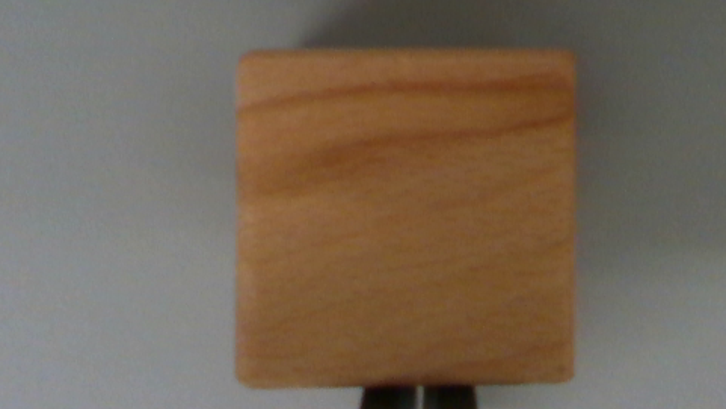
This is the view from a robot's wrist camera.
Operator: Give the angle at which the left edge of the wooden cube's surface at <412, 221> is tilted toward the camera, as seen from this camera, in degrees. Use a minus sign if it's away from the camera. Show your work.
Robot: Normal (right, down, forward): [-0.06, 0.17, -0.98]
Result: 0
